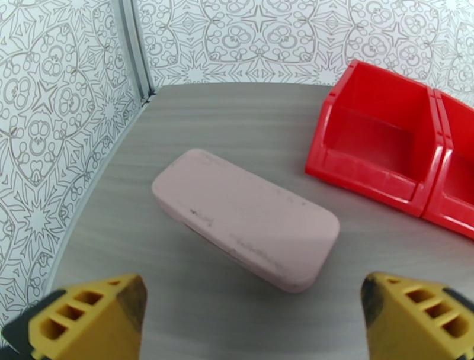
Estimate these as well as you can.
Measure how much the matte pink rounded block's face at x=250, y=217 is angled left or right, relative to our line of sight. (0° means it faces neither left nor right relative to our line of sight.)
Left by 2°
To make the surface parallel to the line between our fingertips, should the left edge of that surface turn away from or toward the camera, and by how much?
Turn it toward the camera by 3°
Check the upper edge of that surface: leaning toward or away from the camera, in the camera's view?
Away
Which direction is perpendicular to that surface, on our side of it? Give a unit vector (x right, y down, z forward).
x=-0.07, y=-0.66, z=-0.74
